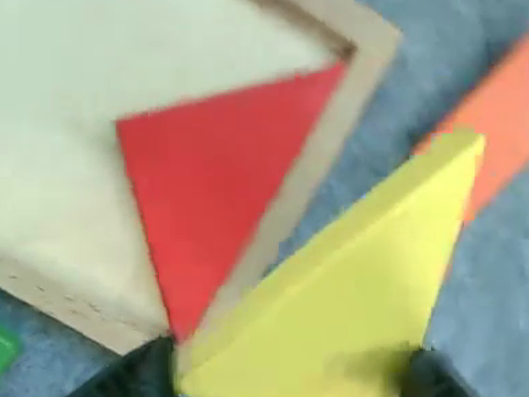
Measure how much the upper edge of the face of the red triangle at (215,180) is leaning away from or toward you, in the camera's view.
0°
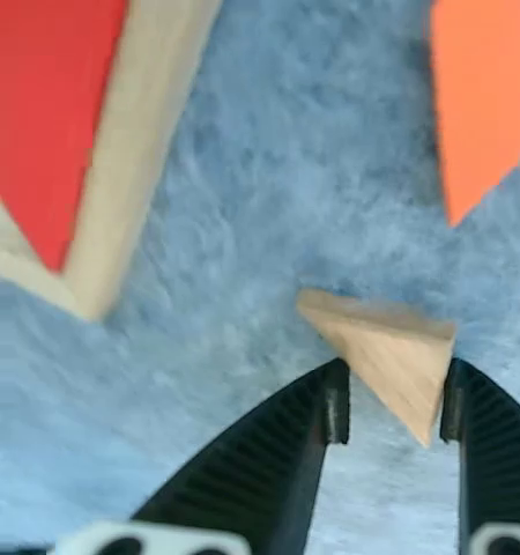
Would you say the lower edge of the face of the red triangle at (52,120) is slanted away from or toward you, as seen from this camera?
away
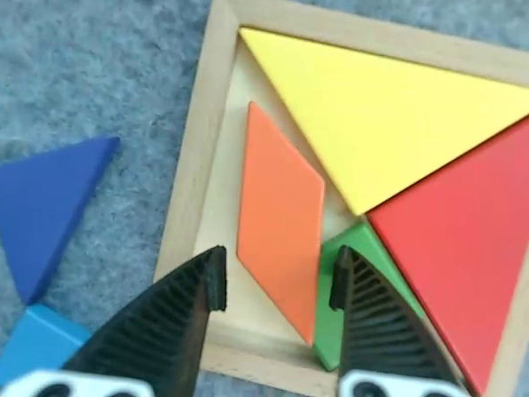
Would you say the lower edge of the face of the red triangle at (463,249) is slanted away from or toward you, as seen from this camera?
away
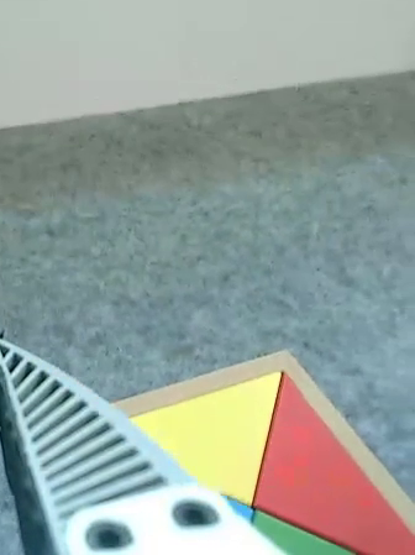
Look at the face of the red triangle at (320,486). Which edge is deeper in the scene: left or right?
right
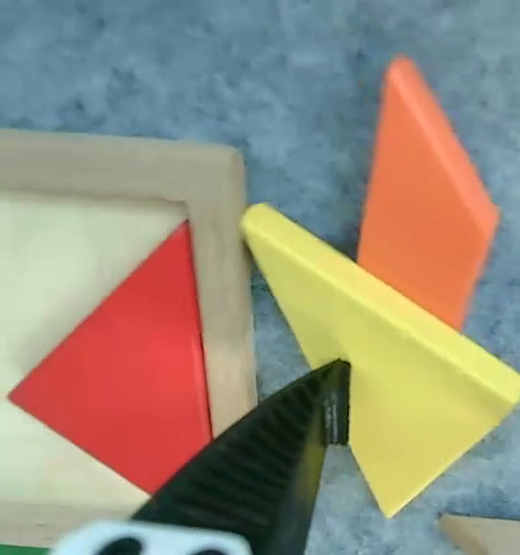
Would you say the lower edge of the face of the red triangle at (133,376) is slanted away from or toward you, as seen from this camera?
away
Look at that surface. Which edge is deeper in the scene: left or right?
left
